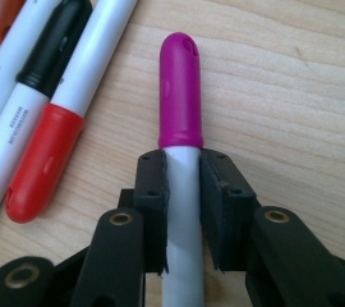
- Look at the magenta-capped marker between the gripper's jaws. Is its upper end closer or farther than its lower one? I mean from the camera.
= farther
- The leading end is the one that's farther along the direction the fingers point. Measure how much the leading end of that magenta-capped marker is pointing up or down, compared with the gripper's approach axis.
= up by 64 degrees
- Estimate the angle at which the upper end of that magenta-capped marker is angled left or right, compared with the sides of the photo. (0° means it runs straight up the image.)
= left by 1 degree
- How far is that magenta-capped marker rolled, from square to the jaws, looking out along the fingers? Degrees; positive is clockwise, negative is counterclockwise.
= 0
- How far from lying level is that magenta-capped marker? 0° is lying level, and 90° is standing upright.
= 1 degree
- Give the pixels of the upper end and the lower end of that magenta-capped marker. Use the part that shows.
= column 178, row 32 and column 180, row 148
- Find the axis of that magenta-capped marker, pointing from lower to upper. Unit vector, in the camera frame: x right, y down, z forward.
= [-0.01, -0.99, 0.15]
